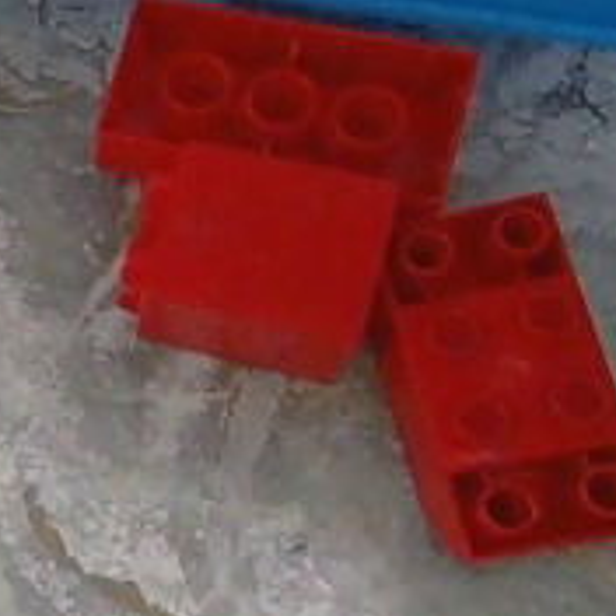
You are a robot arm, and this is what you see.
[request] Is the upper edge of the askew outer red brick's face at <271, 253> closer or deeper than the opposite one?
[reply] Deeper.
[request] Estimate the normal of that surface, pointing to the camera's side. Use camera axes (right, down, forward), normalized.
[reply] x=0.10, y=-0.25, z=-0.96
